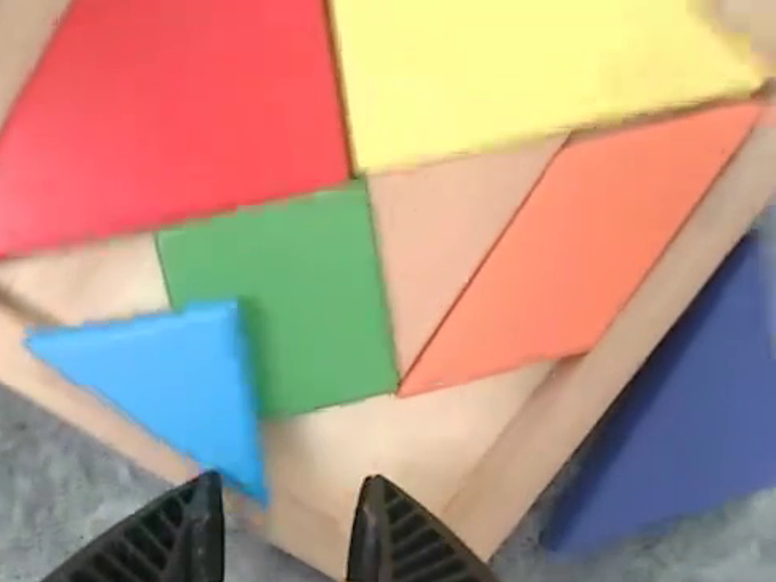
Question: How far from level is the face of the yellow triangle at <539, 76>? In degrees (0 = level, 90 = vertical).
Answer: 2 degrees

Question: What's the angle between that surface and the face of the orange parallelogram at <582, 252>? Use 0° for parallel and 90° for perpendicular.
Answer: 1 degree

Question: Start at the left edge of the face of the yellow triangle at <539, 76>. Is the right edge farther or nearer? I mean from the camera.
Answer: Farther

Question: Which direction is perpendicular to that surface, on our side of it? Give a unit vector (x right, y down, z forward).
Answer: (0.23, 0.08, -0.97)

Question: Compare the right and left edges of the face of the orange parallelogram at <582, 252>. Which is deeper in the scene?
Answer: Right

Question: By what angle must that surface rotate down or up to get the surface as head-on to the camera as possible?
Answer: Turn it up by 4 degrees

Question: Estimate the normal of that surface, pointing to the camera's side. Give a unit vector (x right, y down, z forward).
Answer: (0.22, 0.10, -0.97)

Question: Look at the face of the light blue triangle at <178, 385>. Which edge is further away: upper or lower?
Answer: Lower

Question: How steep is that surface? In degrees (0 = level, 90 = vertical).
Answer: 0 degrees

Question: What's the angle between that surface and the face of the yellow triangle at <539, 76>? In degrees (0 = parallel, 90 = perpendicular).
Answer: 2 degrees

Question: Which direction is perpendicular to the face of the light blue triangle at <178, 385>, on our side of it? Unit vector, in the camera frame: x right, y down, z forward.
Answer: (0.24, 0.12, -0.96)

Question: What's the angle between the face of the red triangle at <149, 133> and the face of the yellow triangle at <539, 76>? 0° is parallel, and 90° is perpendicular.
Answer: 3 degrees

